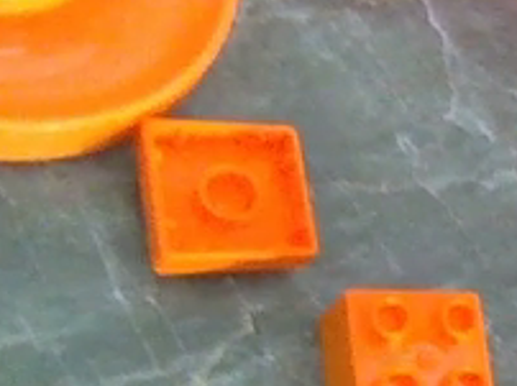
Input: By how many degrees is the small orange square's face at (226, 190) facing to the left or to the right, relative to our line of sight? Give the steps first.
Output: Normal (right, down, forward): (0.22, -0.42, -0.88)
Result: 13° right
